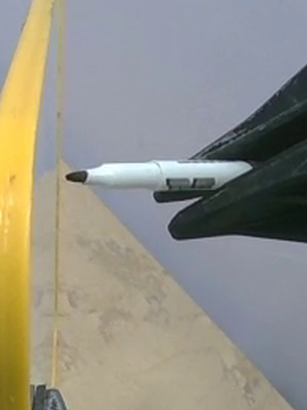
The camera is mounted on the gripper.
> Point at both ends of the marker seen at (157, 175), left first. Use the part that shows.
(67, 177) and (250, 173)
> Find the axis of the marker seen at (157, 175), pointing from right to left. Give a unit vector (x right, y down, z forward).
x=-0.74, y=0.03, z=-0.67
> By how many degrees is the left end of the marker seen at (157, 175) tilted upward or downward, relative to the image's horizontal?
Down by 1 degree
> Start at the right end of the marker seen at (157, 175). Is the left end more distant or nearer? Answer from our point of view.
Nearer
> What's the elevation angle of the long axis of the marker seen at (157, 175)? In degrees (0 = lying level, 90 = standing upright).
16 degrees
